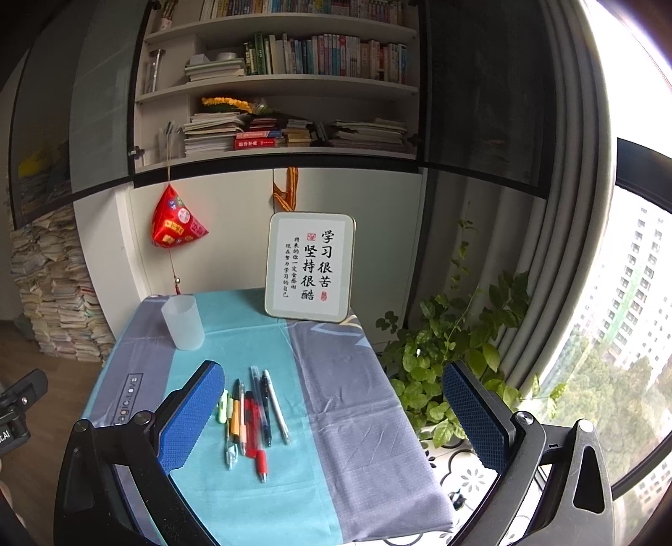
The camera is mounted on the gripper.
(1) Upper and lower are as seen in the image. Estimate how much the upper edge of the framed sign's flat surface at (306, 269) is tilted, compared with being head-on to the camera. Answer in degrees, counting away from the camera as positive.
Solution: 0
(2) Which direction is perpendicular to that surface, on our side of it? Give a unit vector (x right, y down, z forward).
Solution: [-0.06, 0.01, -1.00]
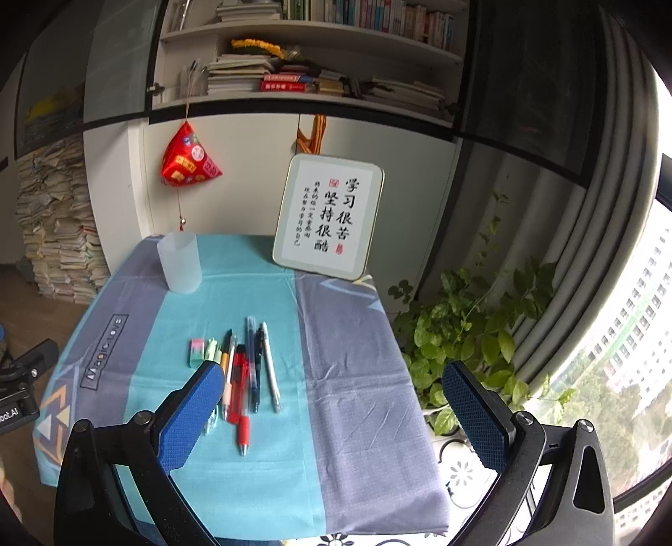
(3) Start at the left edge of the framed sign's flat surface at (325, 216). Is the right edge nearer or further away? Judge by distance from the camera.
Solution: nearer
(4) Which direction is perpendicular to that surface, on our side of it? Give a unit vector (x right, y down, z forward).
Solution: [-0.11, 0.13, -0.99]
